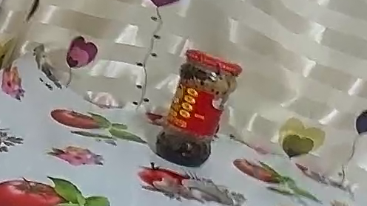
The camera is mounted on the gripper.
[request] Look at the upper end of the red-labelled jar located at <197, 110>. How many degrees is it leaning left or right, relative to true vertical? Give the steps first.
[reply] Ends: upper <215, 56>; lower <178, 164>
Axis, lower to upper (right, down, forward): x=0.29, y=-0.94, z=-0.19
Up: x=0.31, y=-0.93, z=-0.20
Result: 1 deg left
